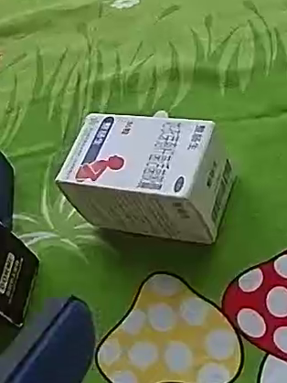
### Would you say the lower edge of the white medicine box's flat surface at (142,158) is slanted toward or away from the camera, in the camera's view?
toward

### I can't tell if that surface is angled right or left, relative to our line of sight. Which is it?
left

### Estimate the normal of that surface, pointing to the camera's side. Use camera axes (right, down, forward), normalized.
(-0.36, -0.55, -0.76)

